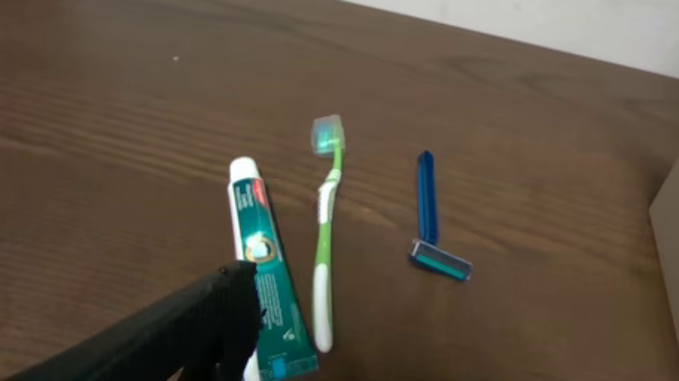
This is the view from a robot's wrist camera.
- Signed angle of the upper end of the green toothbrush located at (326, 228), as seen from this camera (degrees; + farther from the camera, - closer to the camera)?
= 45
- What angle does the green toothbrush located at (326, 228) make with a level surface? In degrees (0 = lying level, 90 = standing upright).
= 0 degrees
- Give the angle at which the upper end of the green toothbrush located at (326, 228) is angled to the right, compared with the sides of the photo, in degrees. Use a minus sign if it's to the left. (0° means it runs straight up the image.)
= 4
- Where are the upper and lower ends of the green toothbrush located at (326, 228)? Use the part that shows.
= (333, 115) and (318, 352)
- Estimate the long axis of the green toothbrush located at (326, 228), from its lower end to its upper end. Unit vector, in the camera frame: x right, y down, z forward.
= x=0.01, y=-0.69, z=0.73
